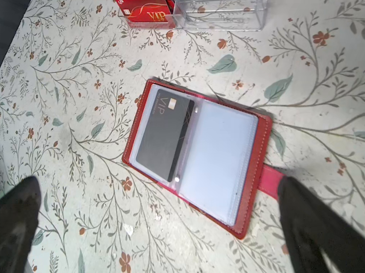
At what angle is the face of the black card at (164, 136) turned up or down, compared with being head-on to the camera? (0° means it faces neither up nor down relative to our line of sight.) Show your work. Normal (right, down, forward): [-0.48, -0.07, -0.87]
Result: up by 5°
